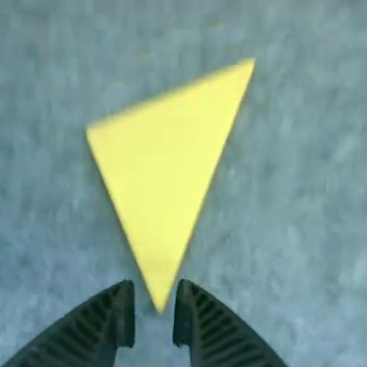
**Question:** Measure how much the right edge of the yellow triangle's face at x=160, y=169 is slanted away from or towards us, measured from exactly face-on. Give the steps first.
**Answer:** Normal (right, down, forward): x=-0.01, y=-0.32, z=-0.95
Result: Towards us by 4 deg.

